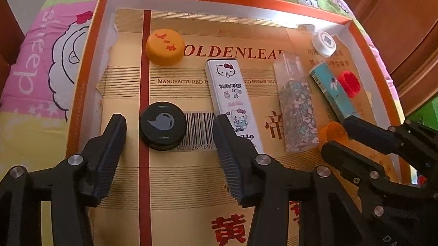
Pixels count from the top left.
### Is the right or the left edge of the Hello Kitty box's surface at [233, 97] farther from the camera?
The right edge

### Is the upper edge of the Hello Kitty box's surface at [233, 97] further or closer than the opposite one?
Further

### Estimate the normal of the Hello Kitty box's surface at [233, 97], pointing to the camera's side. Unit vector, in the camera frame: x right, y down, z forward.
[0.30, -0.35, -0.89]

